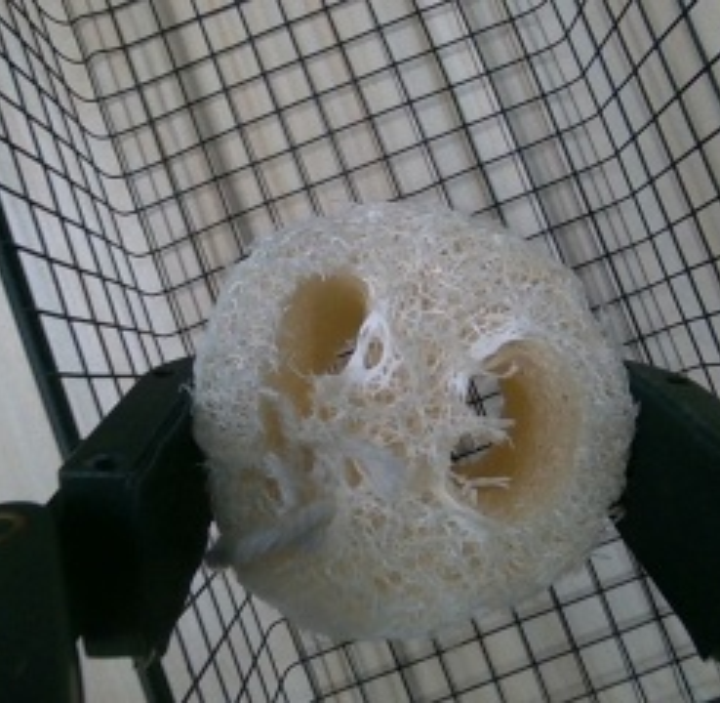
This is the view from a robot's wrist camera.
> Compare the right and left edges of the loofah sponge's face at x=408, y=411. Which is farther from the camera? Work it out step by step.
Normal (right, down, forward): x=0.09, y=-0.17, z=-0.98
Result: Right
